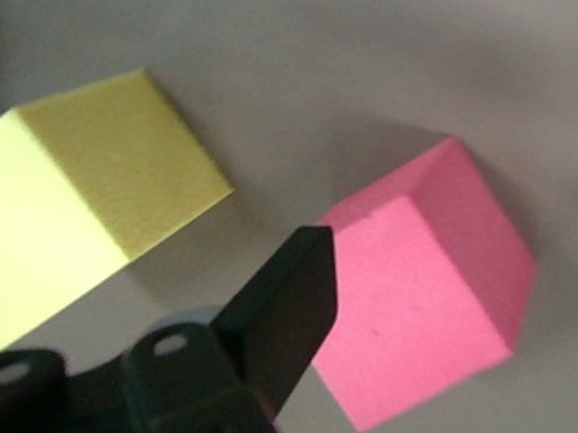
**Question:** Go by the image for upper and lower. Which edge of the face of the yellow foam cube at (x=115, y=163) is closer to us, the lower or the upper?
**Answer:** lower

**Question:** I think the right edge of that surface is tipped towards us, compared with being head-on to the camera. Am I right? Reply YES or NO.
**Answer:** NO

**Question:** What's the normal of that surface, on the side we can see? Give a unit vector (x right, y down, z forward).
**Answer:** x=0.69, y=-0.45, z=-0.56

